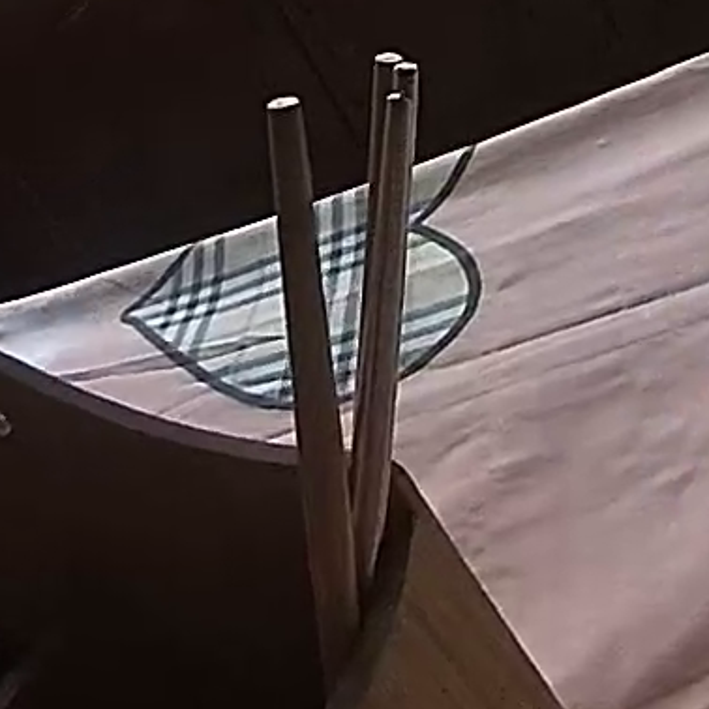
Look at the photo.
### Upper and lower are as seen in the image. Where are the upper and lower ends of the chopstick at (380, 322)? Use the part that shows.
(395, 53) and (360, 588)

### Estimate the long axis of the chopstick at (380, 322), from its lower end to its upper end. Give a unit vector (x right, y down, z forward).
(0.05, -0.86, -0.51)

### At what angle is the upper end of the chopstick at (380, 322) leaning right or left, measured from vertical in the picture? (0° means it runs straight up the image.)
right by 4 degrees

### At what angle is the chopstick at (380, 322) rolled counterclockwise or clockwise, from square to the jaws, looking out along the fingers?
clockwise by 1 degree

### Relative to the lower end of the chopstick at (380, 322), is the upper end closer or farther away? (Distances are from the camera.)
closer

